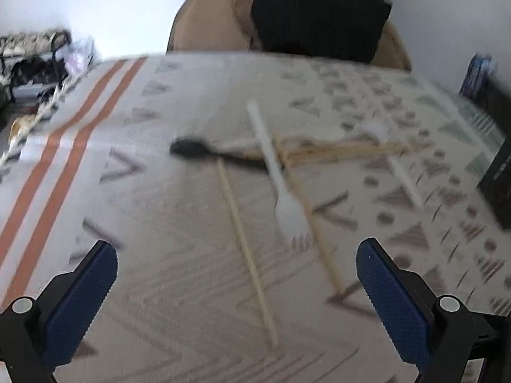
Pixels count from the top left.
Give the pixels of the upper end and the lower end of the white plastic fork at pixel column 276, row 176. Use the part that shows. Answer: column 250, row 101 and column 302, row 251
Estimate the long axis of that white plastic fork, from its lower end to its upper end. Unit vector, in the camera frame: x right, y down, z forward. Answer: [-0.22, -0.79, 0.57]
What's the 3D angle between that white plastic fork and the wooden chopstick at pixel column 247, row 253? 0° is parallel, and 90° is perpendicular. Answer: 7°
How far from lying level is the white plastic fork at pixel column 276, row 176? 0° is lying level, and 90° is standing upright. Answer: 6°
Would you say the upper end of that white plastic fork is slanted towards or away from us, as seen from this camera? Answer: away from us
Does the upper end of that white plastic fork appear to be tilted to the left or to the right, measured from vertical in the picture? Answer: to the left
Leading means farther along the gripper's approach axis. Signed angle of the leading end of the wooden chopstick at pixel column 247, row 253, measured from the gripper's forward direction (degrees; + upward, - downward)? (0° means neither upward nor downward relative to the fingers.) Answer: 26
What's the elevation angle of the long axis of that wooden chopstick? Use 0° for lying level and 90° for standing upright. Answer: 0°
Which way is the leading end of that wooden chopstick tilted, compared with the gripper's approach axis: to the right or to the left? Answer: to the left
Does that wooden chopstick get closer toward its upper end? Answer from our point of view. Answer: no
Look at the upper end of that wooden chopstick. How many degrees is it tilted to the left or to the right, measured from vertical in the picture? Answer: 18° to the left
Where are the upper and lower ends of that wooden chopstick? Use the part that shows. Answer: column 217, row 158 and column 277, row 347
